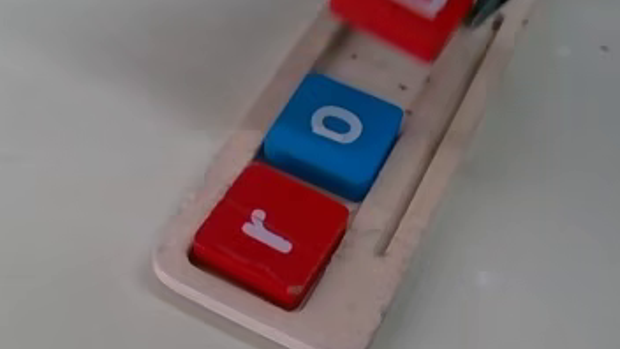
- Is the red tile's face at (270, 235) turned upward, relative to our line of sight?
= yes
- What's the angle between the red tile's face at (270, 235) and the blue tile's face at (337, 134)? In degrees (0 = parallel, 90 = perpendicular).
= 2°
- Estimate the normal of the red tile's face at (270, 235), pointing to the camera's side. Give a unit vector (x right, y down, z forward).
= x=0.18, y=-0.59, z=-0.79
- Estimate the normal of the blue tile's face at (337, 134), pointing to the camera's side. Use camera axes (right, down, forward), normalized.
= x=0.16, y=-0.56, z=-0.81
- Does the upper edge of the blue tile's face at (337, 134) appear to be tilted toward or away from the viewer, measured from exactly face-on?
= away from the viewer
